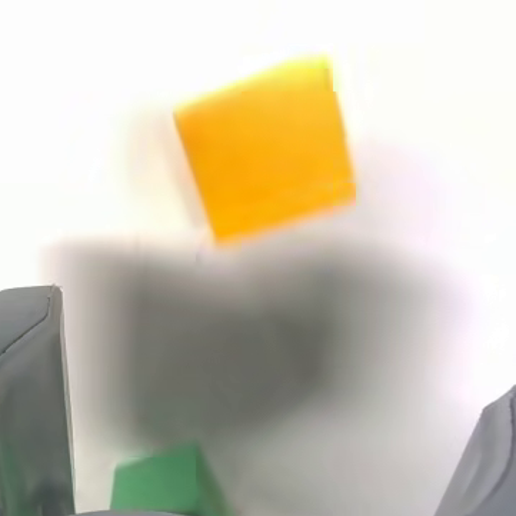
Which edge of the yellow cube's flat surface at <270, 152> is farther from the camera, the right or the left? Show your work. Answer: Normal (right, down, forward): x=0.14, y=0.31, z=-0.94
Result: the right edge
